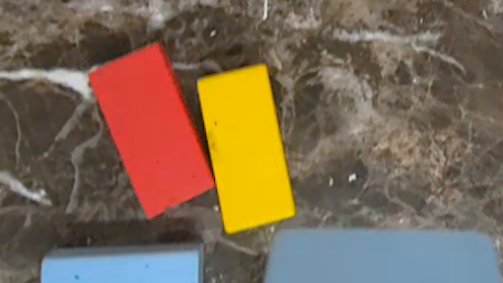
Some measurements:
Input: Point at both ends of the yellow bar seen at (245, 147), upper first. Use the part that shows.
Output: (228, 71) and (262, 226)
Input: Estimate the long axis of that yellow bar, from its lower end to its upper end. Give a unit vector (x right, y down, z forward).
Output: x=-0.24, y=-0.97, z=-0.10
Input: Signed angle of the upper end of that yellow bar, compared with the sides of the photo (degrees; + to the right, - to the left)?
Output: -12
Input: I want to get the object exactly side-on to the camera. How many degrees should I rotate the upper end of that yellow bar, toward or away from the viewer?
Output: Turn it away from the viewer by 6°
